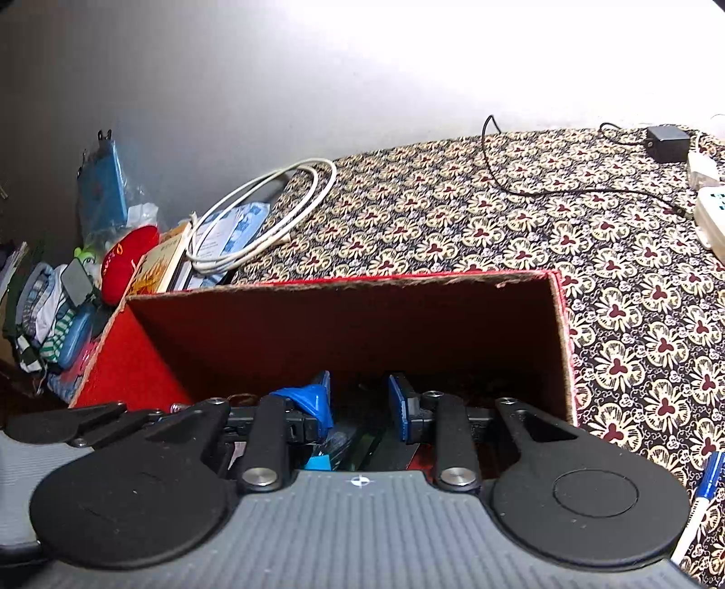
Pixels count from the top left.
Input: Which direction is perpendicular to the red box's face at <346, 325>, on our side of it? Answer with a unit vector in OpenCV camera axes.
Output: [-0.23, 0.74, -0.64]
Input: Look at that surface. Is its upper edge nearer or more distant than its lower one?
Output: nearer
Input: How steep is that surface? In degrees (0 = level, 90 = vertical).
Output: 85 degrees
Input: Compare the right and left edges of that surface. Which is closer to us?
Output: the right edge
